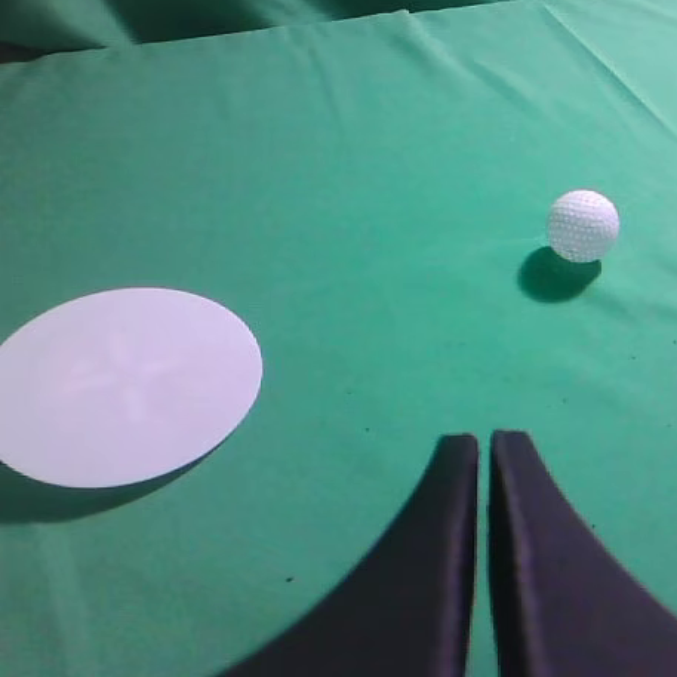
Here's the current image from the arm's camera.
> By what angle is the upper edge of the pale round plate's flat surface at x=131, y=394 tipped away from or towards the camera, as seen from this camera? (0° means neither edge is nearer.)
42° away.
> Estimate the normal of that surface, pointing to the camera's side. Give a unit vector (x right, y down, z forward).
(-0.03, -0.70, -0.72)
